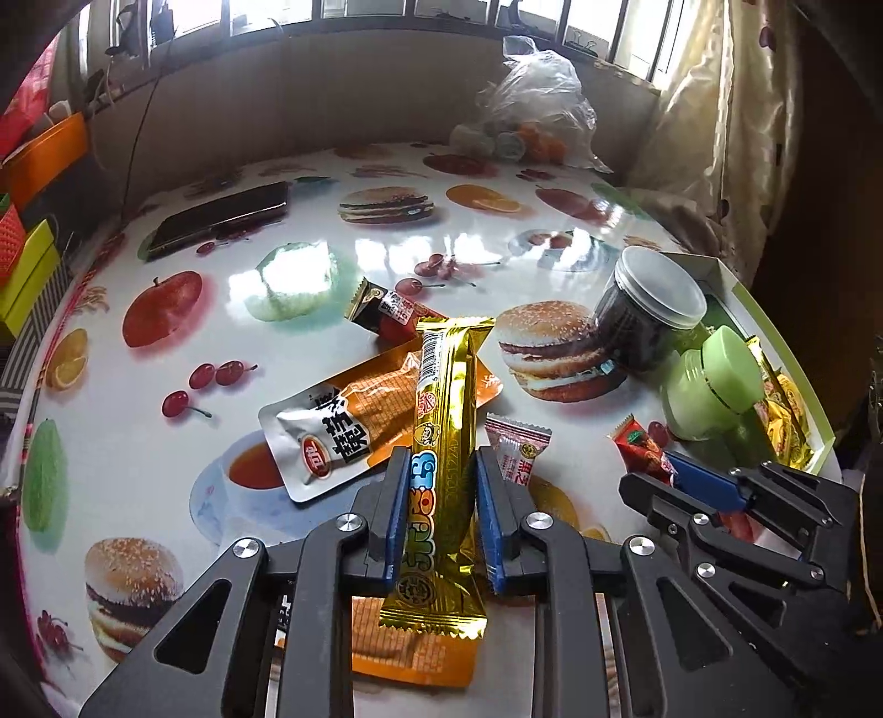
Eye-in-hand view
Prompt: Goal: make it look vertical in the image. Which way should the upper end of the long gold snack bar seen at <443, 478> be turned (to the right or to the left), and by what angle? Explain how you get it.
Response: Ends: upper <449, 316>; lower <435, 637>
Result: Turn it 3° left.

